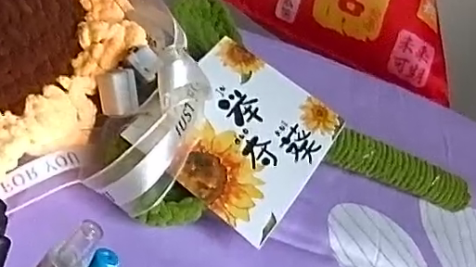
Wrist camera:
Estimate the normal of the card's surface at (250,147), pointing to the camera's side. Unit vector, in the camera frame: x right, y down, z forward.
[0.32, -0.57, -0.76]

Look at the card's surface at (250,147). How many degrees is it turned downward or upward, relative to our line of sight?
36° upward

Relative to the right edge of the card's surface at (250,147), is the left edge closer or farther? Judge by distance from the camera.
closer

